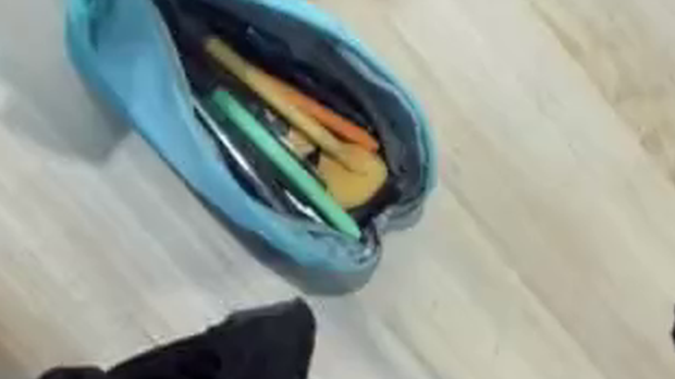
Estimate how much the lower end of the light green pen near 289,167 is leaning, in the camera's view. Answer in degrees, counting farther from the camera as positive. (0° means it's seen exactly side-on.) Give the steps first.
Ends: lower 358,240; upper 216,90
Axis, upper to lower (right, down, forward): [0.68, 0.73, -0.03]
Result: -5

